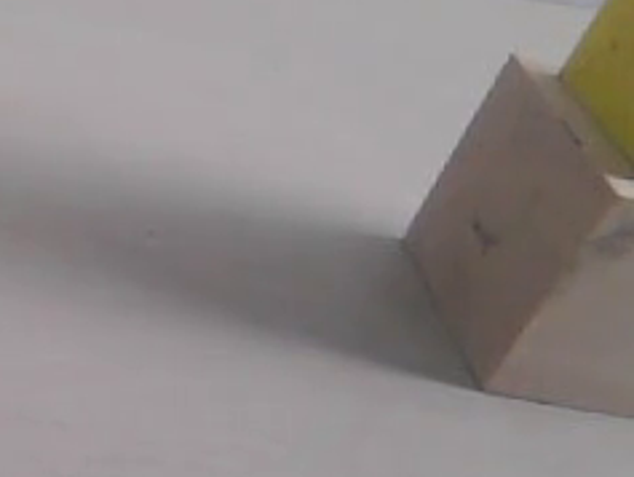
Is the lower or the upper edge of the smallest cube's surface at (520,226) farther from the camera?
The upper edge
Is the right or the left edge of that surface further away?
The left edge
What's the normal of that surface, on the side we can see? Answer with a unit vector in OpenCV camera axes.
x=-0.89, y=-0.12, z=-0.44
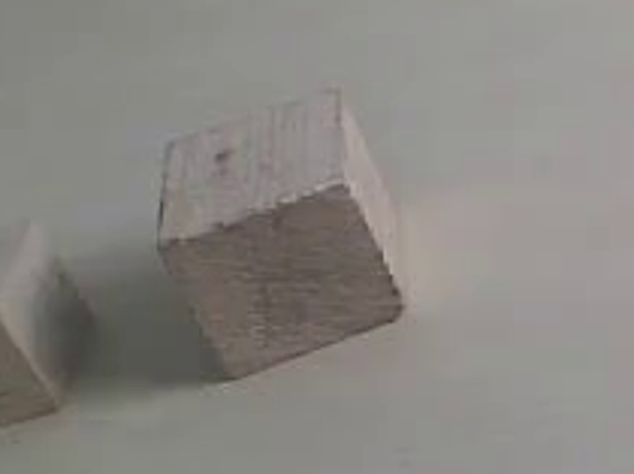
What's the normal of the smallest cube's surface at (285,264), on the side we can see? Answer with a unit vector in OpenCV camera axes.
x=0.04, y=0.57, z=-0.82
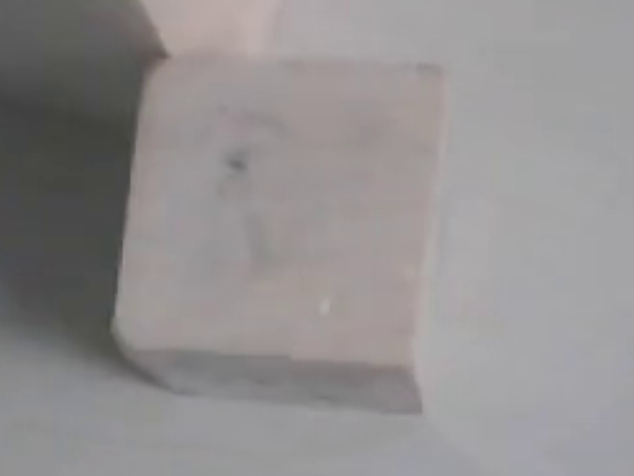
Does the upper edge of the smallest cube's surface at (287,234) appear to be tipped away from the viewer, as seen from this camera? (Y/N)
Y
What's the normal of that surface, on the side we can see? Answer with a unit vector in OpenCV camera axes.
x=-0.14, y=-0.28, z=-0.95
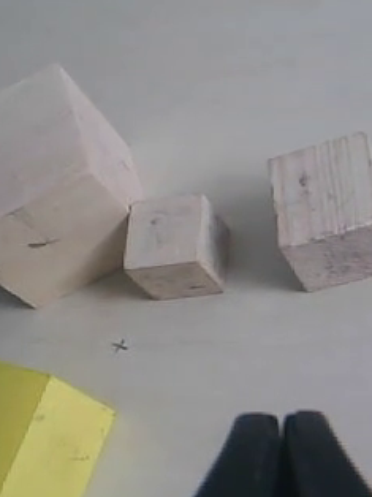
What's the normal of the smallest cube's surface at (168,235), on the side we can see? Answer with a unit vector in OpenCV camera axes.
x=-0.41, y=-0.45, z=-0.79
